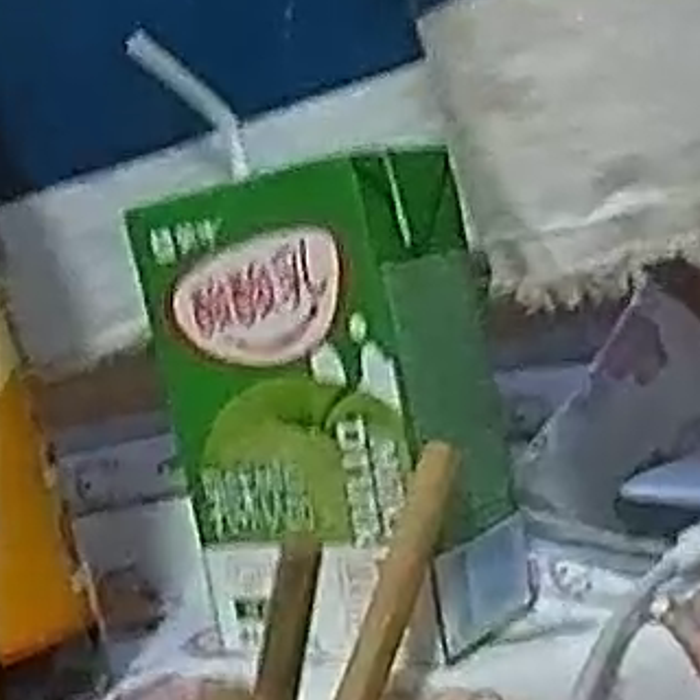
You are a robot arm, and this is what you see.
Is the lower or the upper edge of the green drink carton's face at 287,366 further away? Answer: lower
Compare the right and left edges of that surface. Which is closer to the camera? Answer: right
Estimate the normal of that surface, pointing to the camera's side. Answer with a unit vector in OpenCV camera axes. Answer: x=-0.55, y=0.17, z=-0.82
